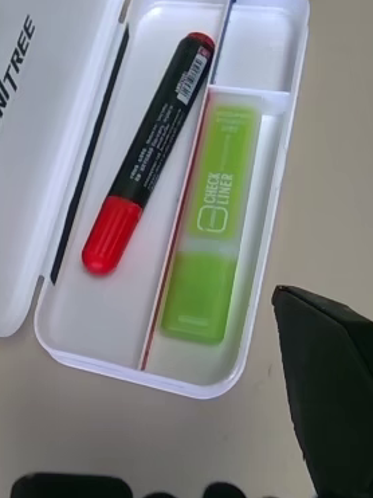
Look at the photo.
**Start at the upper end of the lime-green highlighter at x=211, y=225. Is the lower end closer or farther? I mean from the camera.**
Closer

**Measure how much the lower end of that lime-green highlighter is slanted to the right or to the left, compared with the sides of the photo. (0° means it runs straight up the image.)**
Left by 11°

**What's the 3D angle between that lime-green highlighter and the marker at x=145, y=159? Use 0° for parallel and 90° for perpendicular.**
12°

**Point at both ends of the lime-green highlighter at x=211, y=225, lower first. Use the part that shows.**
x=189, y=340 and x=234, y=104

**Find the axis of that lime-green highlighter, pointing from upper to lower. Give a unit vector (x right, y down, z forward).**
x=-0.18, y=0.93, z=-0.32

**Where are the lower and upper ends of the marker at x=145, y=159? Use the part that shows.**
x=91, y=273 and x=204, y=34

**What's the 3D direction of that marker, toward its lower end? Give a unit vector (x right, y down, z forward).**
x=-0.38, y=0.87, z=-0.31

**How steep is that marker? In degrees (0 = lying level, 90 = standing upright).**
1°

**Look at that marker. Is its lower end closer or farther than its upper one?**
Closer

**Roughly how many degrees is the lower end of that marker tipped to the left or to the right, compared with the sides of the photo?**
Left by 25°

